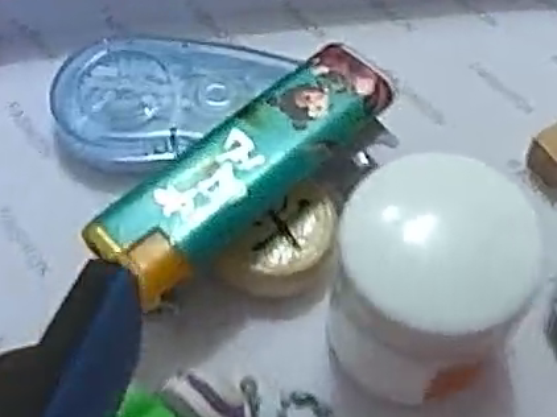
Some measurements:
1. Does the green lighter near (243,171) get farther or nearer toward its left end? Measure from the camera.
nearer
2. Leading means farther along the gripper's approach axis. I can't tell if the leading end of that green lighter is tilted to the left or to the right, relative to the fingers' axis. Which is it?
right
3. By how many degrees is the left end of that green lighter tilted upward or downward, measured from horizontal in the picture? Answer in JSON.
{"direction": "down", "degrees": 38}
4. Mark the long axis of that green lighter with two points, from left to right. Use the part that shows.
(108,276) and (378,64)
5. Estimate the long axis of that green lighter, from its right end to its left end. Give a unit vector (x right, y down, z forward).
(-0.71, 0.59, -0.37)
